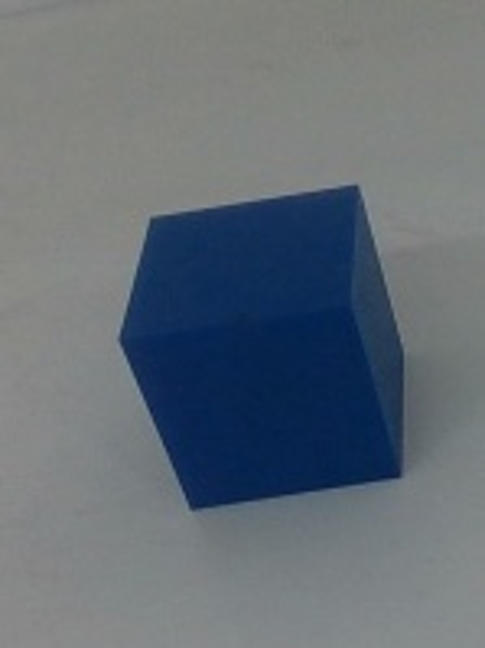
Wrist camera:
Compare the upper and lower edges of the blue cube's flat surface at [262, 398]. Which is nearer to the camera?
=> upper
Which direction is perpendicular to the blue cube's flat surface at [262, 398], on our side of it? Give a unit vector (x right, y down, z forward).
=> [-0.04, 0.63, -0.78]
